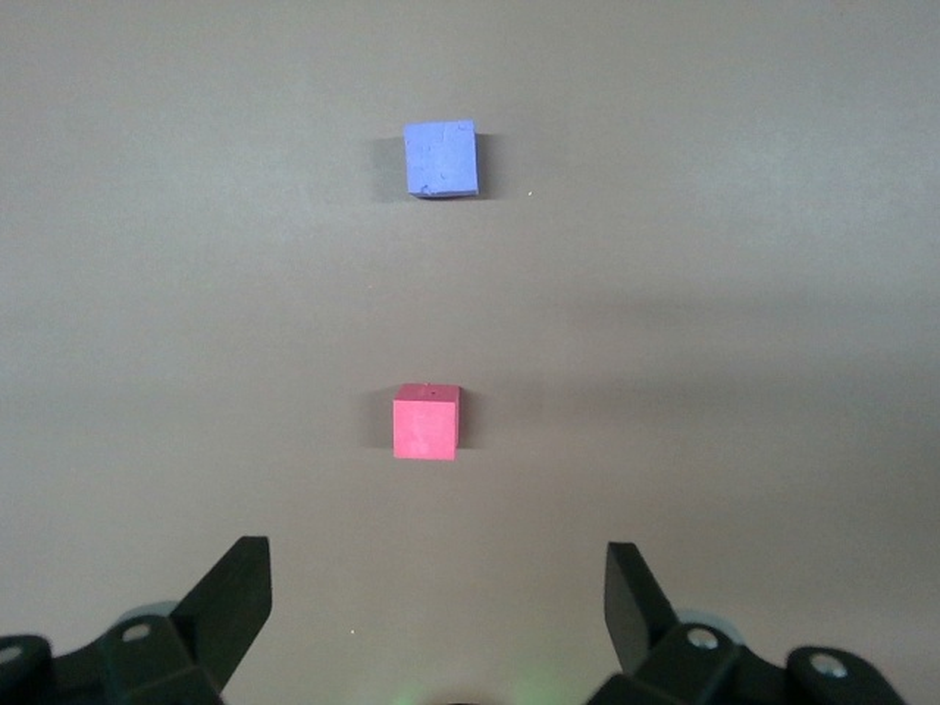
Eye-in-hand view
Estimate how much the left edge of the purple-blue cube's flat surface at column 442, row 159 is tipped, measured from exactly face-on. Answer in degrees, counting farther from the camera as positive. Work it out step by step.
Normal (right, down, forward): (-0.02, 0.21, -0.98)
Result: 4
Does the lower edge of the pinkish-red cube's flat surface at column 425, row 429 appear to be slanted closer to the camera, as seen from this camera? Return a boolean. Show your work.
Normal (right, down, forward): (-0.04, 0.20, -0.98)
Result: False
